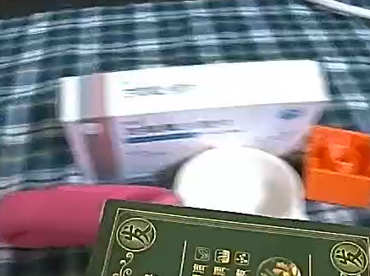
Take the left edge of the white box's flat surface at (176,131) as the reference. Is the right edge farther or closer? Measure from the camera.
farther
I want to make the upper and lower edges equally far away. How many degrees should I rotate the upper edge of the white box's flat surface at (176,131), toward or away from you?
turn it away from me by 60°
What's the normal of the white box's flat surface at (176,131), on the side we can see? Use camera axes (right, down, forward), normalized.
(0.12, 0.87, -0.48)
